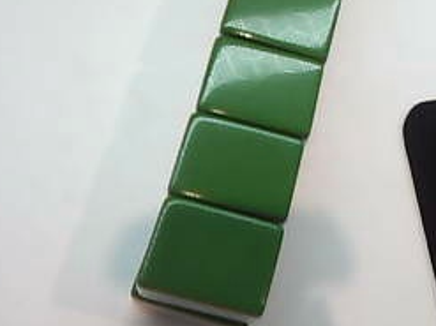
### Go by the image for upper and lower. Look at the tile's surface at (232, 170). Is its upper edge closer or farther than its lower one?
farther

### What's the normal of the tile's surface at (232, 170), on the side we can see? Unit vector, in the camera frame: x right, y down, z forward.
[0.06, -0.33, -0.94]

